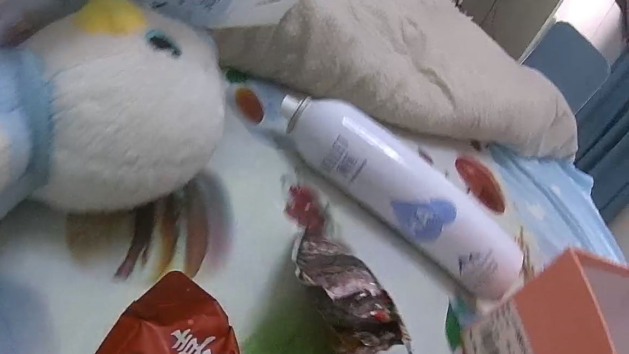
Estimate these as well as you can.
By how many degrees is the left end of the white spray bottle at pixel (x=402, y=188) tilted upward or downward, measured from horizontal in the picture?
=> 39° upward
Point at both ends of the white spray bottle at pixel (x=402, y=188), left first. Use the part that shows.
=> (x=281, y=102) and (x=511, y=287)
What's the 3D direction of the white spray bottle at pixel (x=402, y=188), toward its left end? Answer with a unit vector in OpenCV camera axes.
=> (-0.82, -0.57, 0.02)
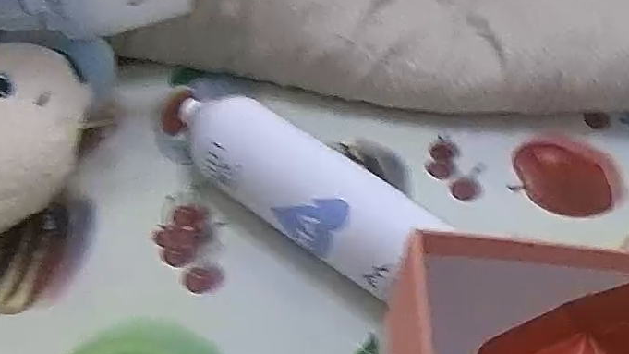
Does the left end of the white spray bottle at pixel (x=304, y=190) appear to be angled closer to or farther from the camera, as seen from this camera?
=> Farther from the camera
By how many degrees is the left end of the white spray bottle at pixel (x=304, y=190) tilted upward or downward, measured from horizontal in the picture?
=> 33° upward
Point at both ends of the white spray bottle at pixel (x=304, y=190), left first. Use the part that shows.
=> (x=185, y=112) and (x=425, y=269)
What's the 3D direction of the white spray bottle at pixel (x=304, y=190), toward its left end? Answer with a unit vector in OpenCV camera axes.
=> (-0.77, -0.49, 0.41)
